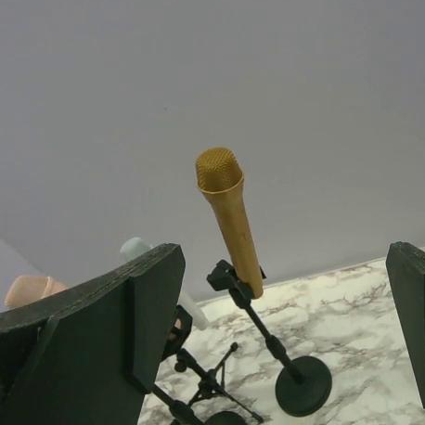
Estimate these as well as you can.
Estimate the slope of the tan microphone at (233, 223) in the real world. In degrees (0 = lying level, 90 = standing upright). 70 degrees
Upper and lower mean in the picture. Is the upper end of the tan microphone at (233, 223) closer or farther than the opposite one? closer
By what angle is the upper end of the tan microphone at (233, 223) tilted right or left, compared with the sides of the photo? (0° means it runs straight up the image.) left by 18 degrees
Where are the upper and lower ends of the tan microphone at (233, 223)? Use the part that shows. (209, 148) and (257, 298)
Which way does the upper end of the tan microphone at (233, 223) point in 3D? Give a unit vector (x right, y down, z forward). (-0.25, -0.70, -0.66)
